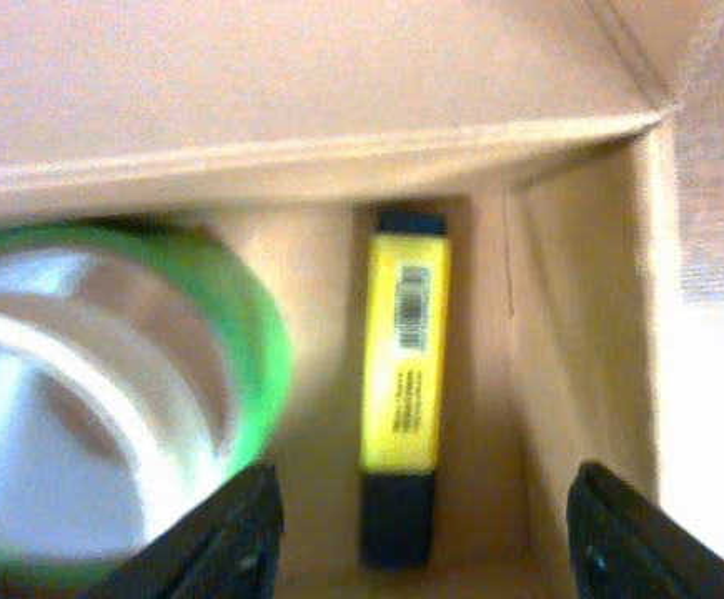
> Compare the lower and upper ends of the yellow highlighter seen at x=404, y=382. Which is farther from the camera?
The lower end.
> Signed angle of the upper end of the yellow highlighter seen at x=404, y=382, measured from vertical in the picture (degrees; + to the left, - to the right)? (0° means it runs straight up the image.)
-3
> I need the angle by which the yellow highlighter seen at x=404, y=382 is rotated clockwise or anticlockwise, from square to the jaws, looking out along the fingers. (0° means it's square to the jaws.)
2 deg clockwise.
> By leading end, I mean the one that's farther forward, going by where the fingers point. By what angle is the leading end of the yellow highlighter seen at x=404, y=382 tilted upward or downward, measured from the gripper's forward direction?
69 deg upward.
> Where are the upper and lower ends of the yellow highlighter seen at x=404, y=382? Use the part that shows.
x=412, y=213 and x=396, y=567
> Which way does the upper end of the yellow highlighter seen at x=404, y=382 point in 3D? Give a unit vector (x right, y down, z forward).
x=0.04, y=-0.99, z=-0.10
